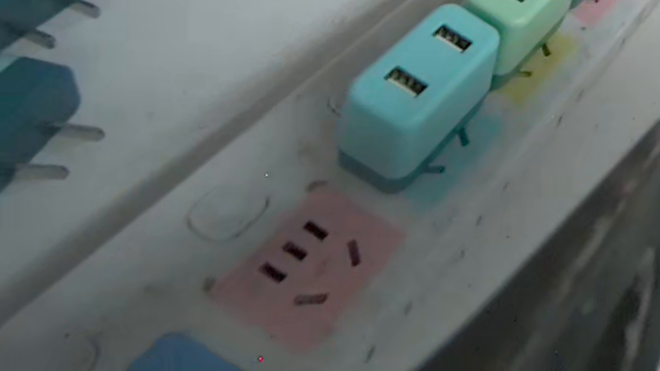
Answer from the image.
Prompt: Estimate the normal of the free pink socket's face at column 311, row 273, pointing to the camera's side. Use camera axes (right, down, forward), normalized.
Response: [-0.02, -0.41, -0.91]

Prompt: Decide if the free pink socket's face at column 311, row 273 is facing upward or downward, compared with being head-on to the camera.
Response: Upward.

